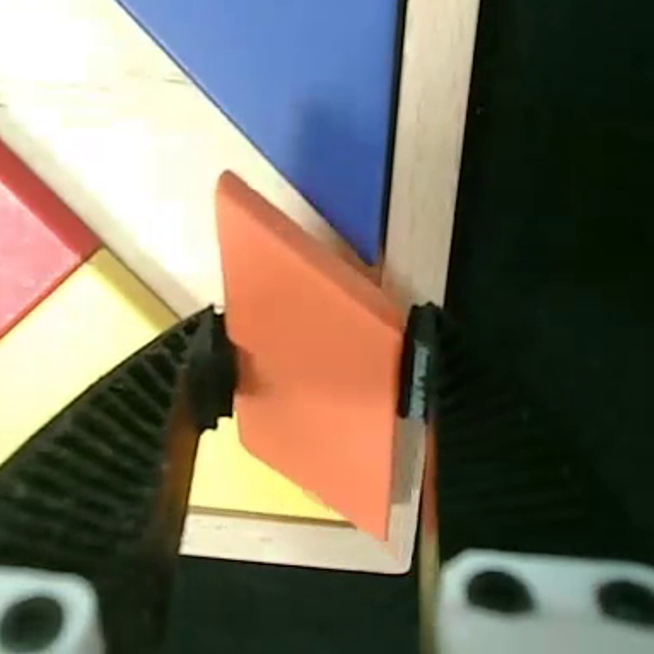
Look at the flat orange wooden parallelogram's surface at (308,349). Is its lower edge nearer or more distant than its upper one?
More distant.
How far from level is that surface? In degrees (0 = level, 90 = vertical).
17°.
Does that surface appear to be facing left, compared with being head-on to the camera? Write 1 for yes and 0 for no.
1
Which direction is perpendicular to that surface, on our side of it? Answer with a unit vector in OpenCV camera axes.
[-0.30, 0.54, -0.79]
